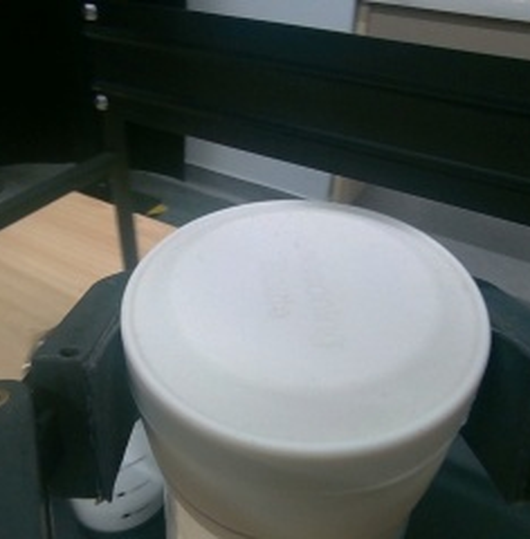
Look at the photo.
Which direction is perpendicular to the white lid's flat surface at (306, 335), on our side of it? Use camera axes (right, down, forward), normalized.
(0.02, -0.75, -0.67)
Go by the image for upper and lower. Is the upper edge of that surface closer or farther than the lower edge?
farther
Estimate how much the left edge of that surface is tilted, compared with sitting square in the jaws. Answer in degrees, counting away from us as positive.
1
